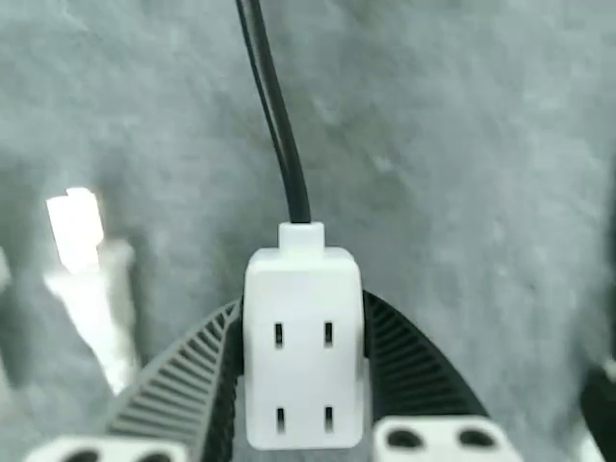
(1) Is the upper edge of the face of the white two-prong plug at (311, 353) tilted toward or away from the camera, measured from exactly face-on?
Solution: Toward the camera.
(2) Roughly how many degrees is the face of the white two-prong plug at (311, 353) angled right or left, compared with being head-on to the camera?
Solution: Right by 2°.
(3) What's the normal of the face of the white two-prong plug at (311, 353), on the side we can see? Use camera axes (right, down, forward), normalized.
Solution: [0.02, 0.18, -0.98]
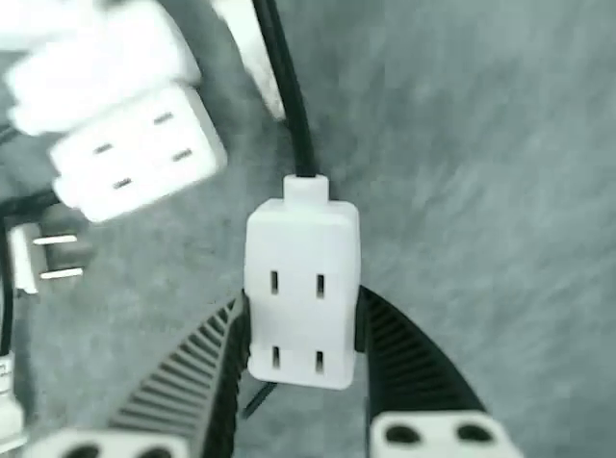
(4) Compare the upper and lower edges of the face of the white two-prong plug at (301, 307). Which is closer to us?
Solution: The upper edge.
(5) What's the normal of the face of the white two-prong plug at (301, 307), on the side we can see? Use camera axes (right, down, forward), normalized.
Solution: [-0.17, 0.20, -0.96]
